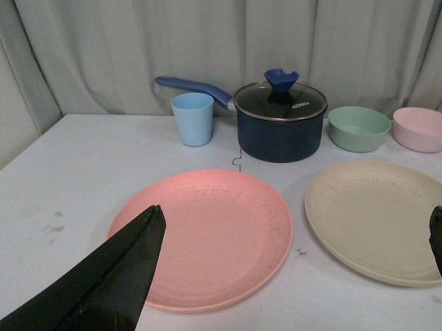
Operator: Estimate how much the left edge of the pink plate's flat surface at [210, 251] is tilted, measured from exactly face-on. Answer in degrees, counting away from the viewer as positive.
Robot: 7
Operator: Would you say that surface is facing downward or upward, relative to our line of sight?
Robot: Upward
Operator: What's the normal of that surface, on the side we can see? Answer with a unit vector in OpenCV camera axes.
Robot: x=-0.07, y=-0.82, z=-0.57
